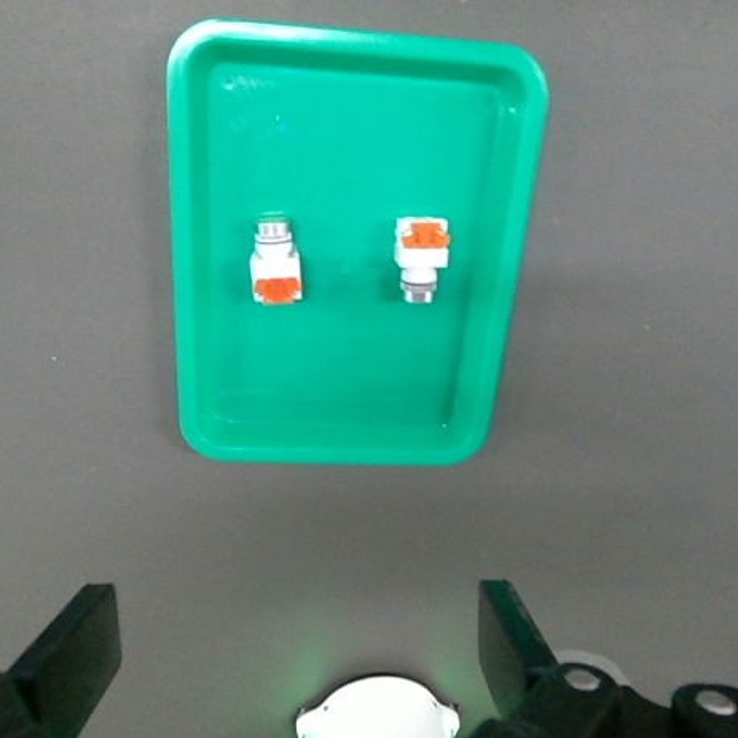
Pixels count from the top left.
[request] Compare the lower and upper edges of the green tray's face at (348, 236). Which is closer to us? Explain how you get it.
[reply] Normal (right, down, forward): (0.12, 0.37, -0.92)
Result: The upper edge
